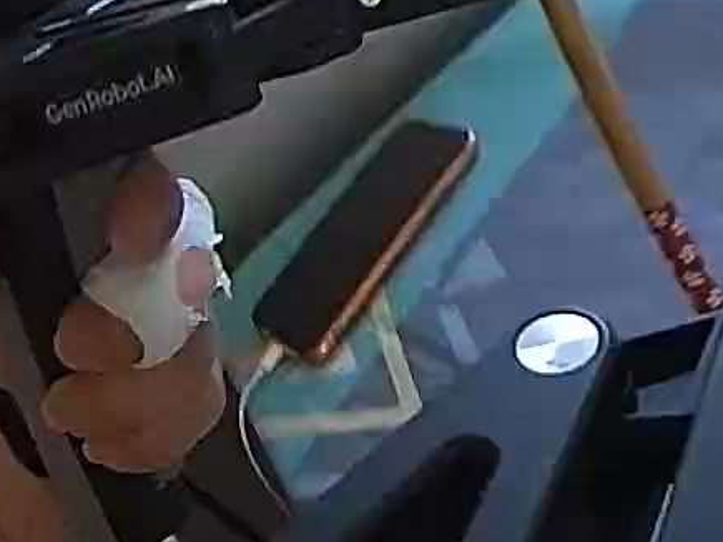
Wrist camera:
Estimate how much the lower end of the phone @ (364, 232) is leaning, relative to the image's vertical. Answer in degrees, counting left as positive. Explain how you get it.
Ends: lower (278, 348); upper (454, 116)
Result: 37
